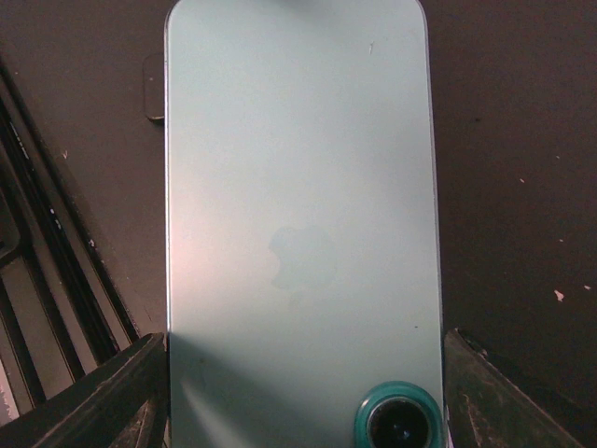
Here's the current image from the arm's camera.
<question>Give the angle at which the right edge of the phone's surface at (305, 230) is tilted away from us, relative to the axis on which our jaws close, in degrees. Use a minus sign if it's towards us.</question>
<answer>1</answer>
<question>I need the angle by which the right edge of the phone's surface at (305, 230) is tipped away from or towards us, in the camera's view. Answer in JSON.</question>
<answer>{"direction": "away", "degrees": 1}</answer>
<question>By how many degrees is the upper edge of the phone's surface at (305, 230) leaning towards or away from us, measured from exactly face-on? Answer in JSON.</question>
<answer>{"direction": "away", "degrees": 3}</answer>
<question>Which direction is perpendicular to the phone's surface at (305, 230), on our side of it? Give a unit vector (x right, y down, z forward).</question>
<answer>(0.00, -0.07, -1.00)</answer>
